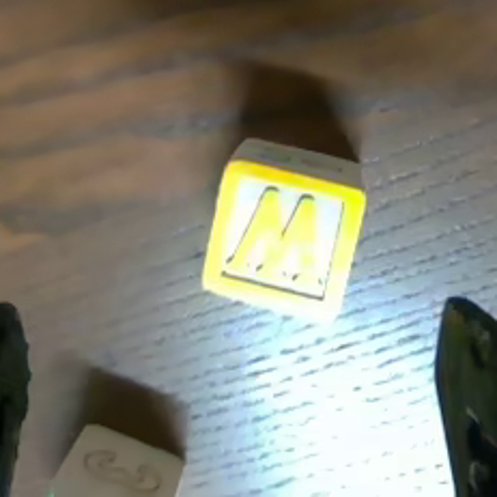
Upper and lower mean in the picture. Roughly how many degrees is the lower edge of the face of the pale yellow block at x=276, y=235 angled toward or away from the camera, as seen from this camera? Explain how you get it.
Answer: Normal (right, down, forward): [-0.12, 0.24, -0.96]
Result: Away from the camera by 13 deg
